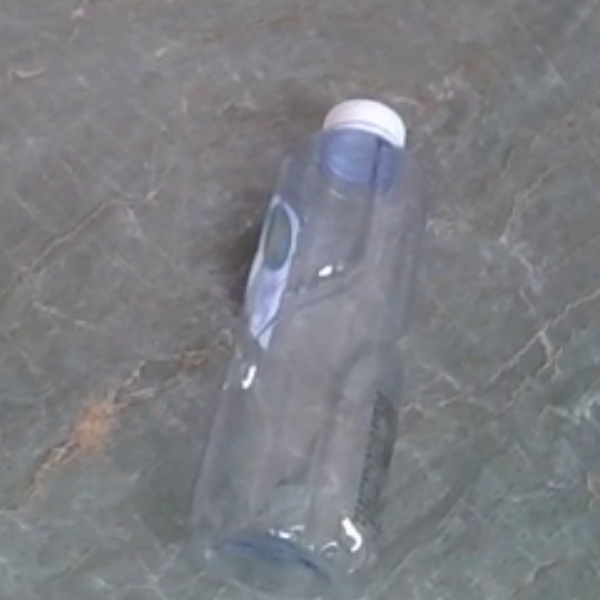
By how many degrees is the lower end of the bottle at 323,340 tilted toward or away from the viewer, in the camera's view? toward by 36°
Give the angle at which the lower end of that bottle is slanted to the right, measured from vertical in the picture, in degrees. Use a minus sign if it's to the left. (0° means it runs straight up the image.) -12
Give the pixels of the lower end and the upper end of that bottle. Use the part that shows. 269,594 and 374,101
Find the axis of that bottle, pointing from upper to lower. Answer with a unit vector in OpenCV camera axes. (-0.20, 0.79, -0.58)
